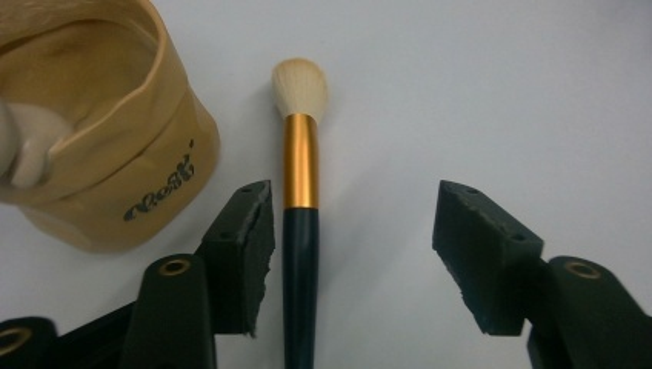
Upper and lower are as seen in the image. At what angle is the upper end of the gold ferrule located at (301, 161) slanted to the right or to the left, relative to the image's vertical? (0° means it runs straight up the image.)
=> 0°
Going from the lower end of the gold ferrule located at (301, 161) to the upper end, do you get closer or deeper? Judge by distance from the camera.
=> deeper
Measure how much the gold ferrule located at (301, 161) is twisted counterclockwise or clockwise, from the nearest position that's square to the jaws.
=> CCW by 1°
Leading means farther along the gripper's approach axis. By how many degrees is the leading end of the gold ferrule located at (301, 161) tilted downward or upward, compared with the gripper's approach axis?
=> up by 55°
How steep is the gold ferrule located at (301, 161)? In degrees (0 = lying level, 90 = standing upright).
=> 3°
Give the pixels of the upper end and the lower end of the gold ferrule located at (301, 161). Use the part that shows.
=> (301, 114) and (301, 208)
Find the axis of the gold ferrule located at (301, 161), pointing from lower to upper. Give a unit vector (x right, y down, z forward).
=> (-0.01, -0.95, 0.31)
